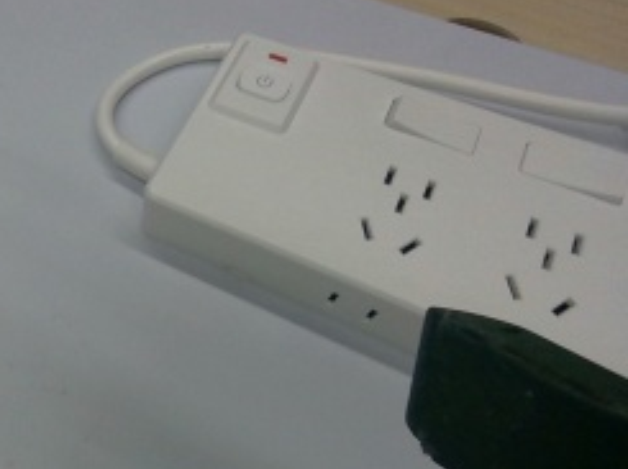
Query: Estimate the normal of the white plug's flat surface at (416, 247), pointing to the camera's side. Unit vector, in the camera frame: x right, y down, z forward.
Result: x=0.27, y=-0.49, z=-0.83
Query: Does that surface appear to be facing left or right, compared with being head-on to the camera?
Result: right
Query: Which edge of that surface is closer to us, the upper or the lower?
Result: lower
